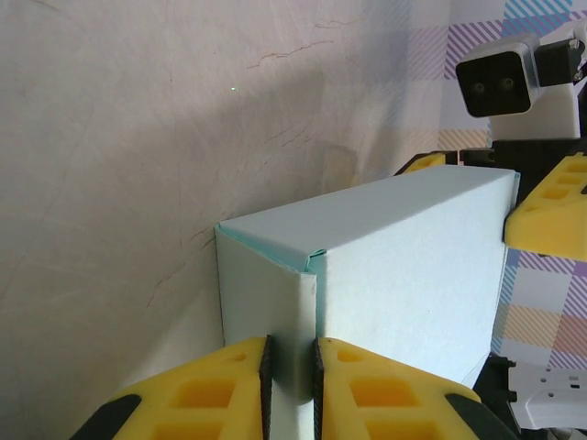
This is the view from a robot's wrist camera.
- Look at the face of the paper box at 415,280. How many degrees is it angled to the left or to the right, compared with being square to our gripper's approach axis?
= right by 43 degrees
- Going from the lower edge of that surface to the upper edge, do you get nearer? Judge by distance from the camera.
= yes
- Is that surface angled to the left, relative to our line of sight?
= no
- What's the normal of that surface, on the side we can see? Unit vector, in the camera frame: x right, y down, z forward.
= [0.69, 0.20, -0.70]
